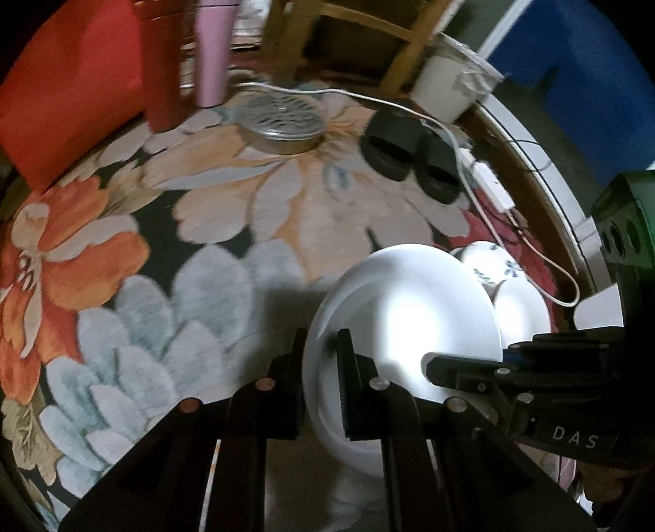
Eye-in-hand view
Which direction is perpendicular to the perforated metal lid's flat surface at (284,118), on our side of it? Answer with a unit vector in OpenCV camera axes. [0.30, -0.44, -0.85]
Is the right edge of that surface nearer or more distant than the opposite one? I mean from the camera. more distant
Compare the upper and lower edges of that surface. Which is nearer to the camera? the lower edge
